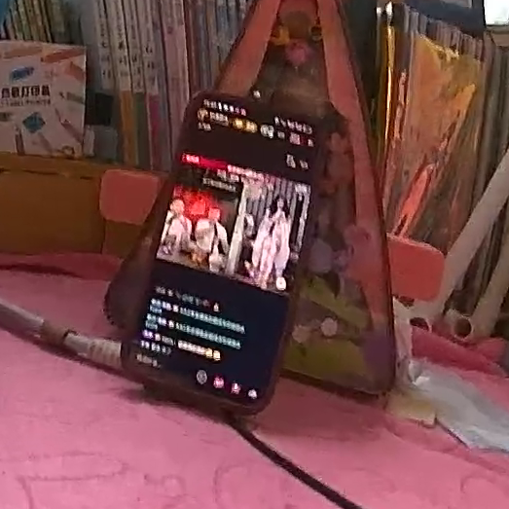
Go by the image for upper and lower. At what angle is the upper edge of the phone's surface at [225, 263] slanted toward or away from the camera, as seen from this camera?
Away by 20°.
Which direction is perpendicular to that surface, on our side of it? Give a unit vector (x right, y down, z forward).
x=0.10, y=-0.35, z=-0.93
